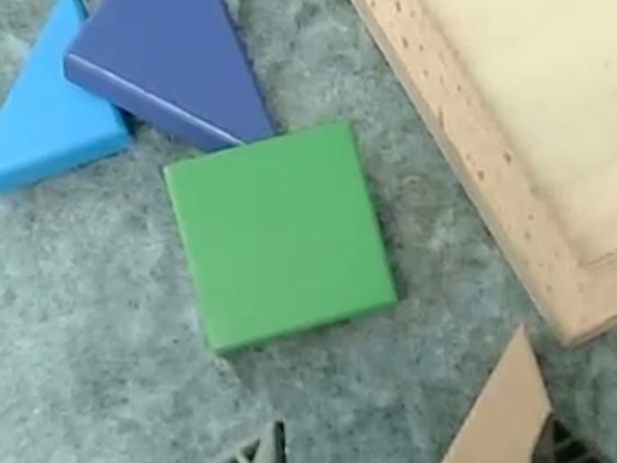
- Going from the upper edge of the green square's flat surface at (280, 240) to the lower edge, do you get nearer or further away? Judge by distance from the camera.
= nearer
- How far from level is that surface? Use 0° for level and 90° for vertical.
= 4 deg
